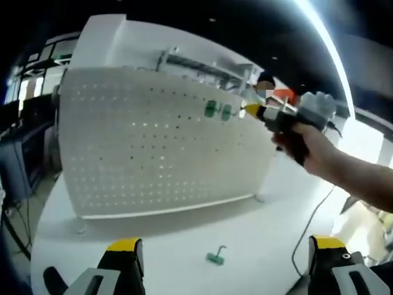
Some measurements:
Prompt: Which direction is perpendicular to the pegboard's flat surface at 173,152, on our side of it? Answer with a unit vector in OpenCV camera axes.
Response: [0.42, 0.34, -0.84]

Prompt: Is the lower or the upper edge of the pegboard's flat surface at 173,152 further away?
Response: The lower edge.

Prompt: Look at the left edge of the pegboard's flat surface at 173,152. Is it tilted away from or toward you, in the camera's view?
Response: Toward me.

